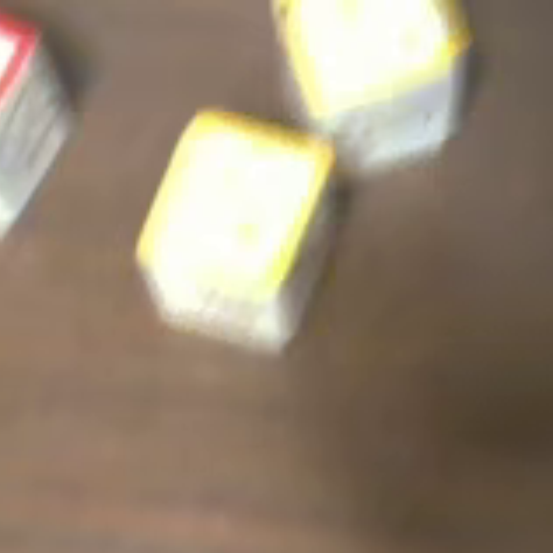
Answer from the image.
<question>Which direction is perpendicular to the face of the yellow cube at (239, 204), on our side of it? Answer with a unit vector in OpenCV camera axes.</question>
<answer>(-0.08, -0.41, -0.91)</answer>
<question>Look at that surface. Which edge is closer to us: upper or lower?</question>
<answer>lower</answer>
